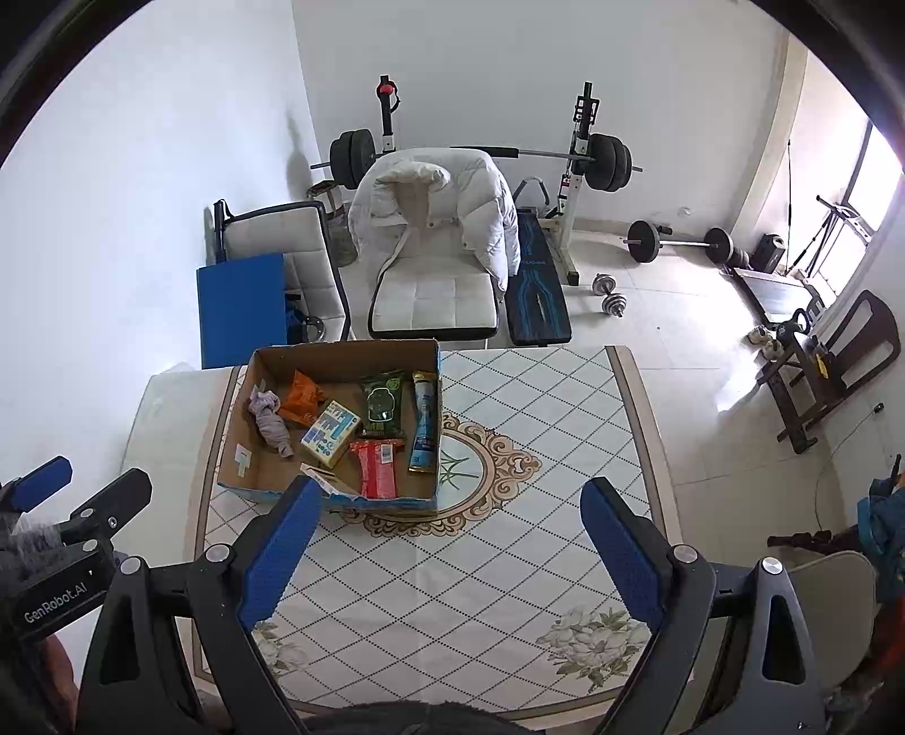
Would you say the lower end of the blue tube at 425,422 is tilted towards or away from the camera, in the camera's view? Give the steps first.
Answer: Ends: lower 424,472; upper 426,373
Axis, upper to lower (right, down, forward): [0.01, 0.88, -0.47]
Result: Towards.
